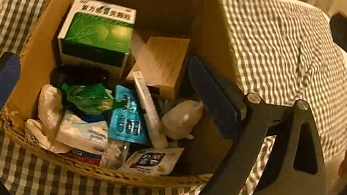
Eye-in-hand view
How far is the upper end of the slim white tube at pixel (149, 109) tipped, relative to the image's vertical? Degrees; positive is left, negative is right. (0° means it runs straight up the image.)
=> 17
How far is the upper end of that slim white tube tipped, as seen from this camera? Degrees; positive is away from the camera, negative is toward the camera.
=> -5
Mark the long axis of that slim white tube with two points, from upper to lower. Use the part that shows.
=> (136, 70) and (161, 148)
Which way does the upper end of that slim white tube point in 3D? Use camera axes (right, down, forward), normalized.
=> [-0.33, -0.94, -0.07]
